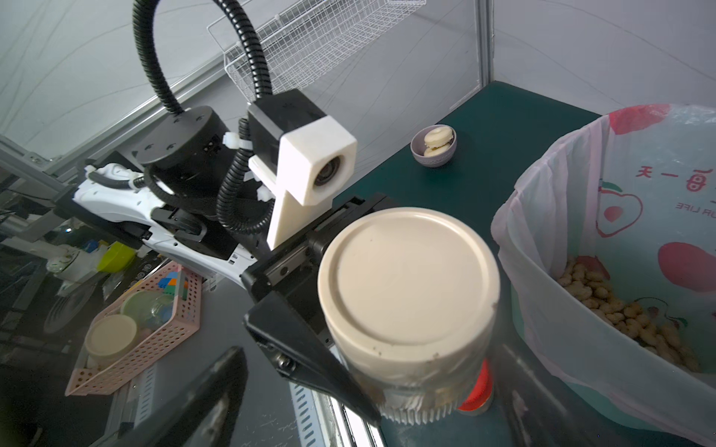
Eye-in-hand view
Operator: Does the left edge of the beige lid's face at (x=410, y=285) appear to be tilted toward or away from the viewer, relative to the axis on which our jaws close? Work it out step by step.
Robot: Normal (right, down, forward): x=-0.19, y=-0.59, z=-0.79
Line between the fingertips: x=1.00, y=0.01, z=-0.04
Result: away from the viewer
